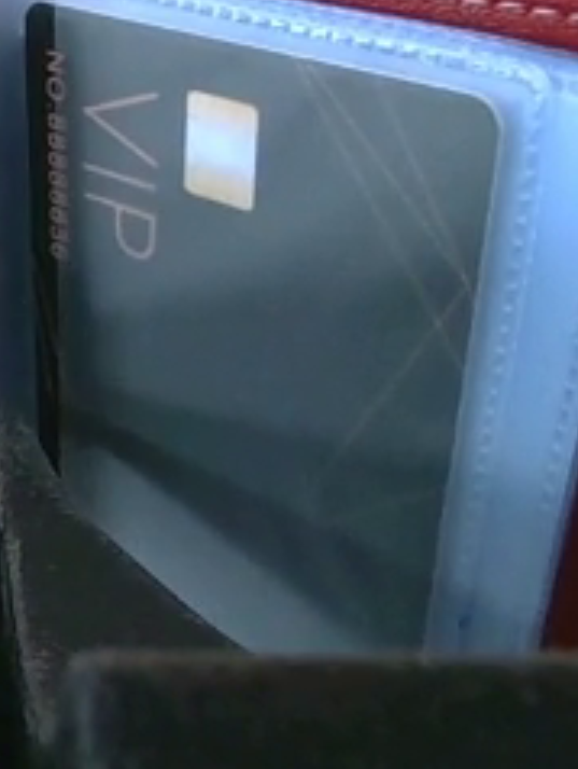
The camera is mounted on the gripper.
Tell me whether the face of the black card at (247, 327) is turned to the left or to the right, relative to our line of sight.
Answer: Left.
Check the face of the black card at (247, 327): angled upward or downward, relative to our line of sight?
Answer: Down.
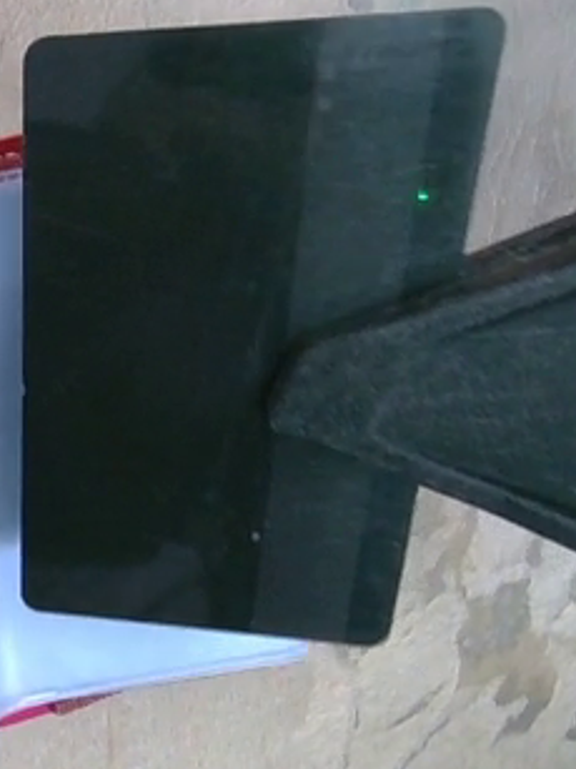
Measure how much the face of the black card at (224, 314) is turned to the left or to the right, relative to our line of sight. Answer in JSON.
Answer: {"direction": "right", "degrees": 2}
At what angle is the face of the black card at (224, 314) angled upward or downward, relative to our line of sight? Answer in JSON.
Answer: {"direction": "down", "degrees": 14}
